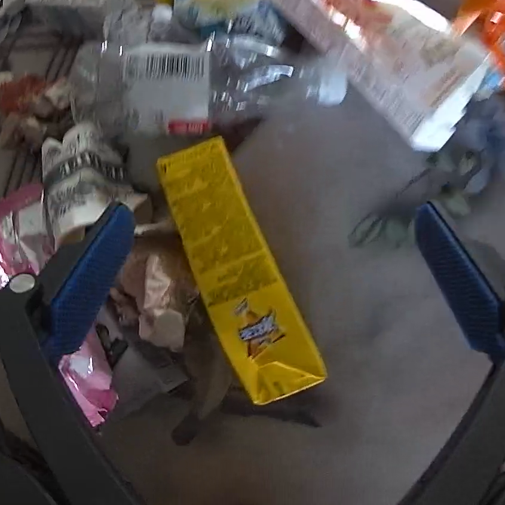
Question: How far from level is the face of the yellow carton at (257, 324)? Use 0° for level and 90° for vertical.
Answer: 1°.

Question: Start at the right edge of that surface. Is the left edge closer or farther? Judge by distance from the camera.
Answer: Farther.

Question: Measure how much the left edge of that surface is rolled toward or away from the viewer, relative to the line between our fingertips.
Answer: 7° away.

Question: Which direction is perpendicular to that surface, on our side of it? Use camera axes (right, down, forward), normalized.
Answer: x=-0.17, y=-0.07, z=-0.98

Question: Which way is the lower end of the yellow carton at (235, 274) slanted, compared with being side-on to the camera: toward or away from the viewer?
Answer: Toward.

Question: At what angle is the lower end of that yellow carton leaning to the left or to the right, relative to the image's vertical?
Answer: 25° right.

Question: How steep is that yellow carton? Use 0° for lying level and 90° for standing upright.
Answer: 1°.

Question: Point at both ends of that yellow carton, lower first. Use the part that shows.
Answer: (296, 393) and (183, 149)

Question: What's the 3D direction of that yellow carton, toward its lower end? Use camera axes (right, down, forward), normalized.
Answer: x=0.41, y=0.90, z=-0.17

